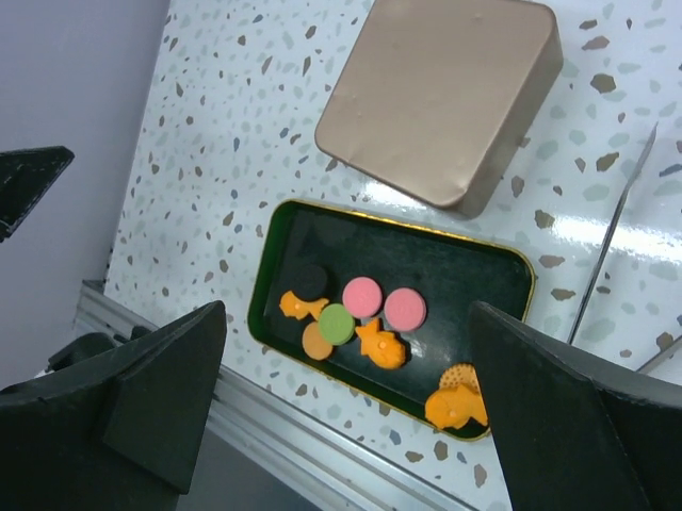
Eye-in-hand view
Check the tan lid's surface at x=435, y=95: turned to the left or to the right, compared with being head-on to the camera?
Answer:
left
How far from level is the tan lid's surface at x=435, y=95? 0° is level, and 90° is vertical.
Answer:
1°
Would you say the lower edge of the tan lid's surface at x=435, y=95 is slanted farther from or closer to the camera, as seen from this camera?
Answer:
closer
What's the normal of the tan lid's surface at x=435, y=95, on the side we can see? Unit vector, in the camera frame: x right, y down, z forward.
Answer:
(-0.54, -0.09, -0.84)
